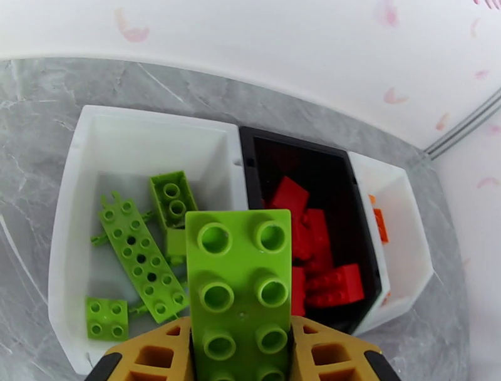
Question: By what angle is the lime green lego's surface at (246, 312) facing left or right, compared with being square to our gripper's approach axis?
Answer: 7 degrees right

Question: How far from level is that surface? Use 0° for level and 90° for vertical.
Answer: 27 degrees

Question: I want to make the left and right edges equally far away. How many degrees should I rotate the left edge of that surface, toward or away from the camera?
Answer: Turn it 8 degrees away from the camera

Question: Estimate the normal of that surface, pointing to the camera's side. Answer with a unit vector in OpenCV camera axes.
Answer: x=0.14, y=-0.12, z=-0.98

